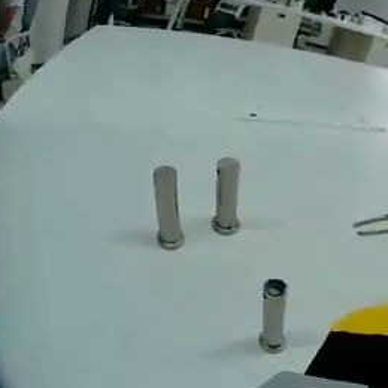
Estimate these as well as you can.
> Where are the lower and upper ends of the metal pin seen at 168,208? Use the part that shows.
173,249 and 166,166
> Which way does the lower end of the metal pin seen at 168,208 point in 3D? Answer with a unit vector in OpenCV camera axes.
x=0.00, y=0.81, z=0.58
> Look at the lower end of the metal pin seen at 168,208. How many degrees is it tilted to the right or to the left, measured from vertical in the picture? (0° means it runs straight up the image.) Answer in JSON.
{"direction": "right", "degrees": 5}
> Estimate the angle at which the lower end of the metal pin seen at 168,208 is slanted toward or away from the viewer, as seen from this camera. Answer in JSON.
{"direction": "away", "degrees": 38}
